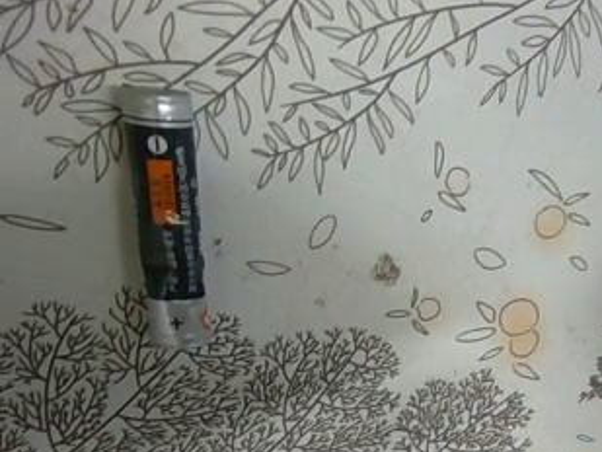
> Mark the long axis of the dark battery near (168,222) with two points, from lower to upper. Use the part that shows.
(181,346) and (155,88)
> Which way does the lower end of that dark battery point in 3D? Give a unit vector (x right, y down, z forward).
x=-0.01, y=0.97, z=0.25
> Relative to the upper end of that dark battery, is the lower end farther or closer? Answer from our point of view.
Farther.
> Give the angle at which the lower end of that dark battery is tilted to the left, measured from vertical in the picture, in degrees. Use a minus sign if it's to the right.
-6
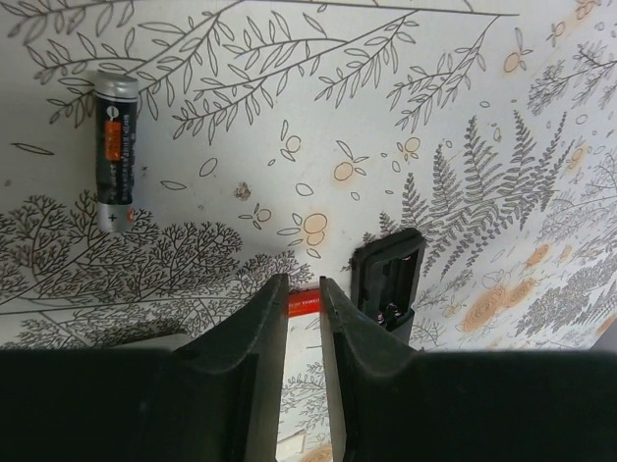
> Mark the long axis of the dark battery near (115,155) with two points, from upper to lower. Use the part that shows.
(115,74) and (115,231)
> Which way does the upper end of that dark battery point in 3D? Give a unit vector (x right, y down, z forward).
x=0.23, y=-0.86, z=-0.46
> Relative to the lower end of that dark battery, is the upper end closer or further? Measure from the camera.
Closer.
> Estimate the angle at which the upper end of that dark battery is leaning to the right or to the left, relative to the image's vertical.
0 deg.
